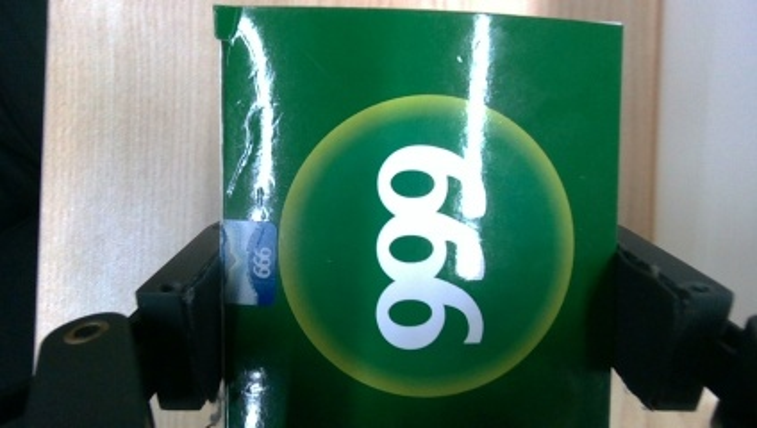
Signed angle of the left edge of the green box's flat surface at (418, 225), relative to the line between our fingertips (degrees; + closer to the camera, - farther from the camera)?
2
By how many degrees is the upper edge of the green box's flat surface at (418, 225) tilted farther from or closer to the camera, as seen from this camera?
6° closer to the camera.
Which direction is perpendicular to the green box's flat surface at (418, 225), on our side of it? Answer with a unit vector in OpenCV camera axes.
[0.04, 0.07, -1.00]
